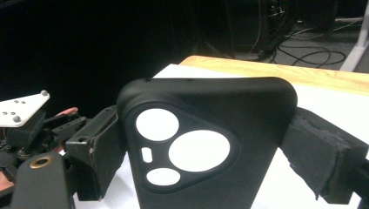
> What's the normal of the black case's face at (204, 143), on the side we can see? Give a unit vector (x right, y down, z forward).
[0.04, 0.44, -0.89]
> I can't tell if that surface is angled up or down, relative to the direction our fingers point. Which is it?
Down
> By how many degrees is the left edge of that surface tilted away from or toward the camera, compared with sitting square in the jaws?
2 deg toward
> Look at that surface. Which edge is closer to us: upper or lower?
Upper
